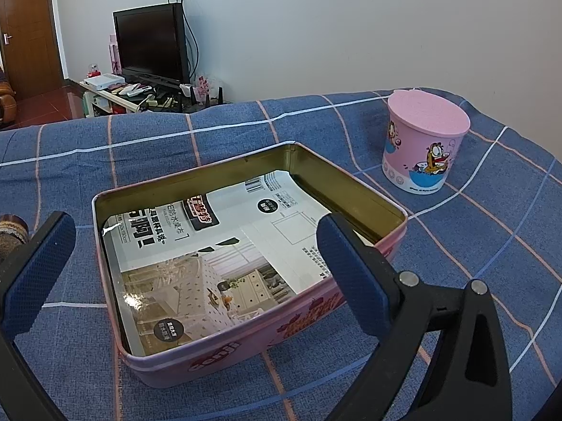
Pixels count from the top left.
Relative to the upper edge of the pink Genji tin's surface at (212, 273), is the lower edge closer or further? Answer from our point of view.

Closer

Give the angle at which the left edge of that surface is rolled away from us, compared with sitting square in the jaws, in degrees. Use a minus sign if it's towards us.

5

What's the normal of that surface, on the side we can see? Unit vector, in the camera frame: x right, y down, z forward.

(0.08, -0.76, -0.65)

